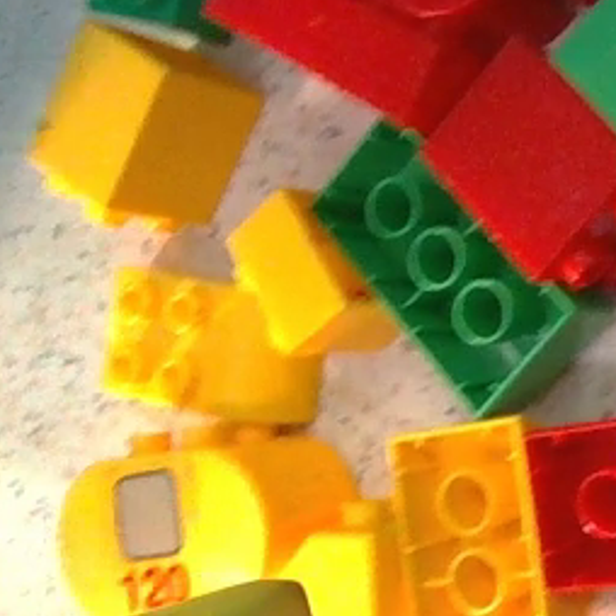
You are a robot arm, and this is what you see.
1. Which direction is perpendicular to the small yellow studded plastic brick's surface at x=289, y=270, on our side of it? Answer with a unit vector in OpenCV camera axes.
(-0.66, -0.02, -0.76)
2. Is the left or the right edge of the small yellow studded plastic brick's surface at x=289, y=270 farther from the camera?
the left edge
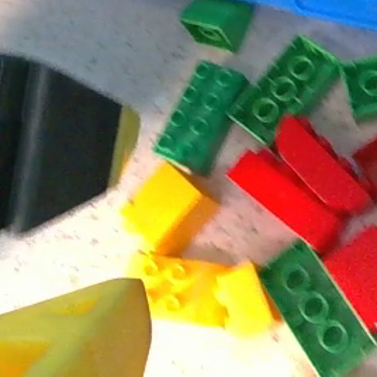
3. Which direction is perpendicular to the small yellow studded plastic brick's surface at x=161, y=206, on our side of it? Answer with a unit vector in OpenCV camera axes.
(-0.40, -0.24, -0.88)
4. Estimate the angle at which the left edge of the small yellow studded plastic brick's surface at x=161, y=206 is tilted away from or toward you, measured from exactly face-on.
27 degrees away from me
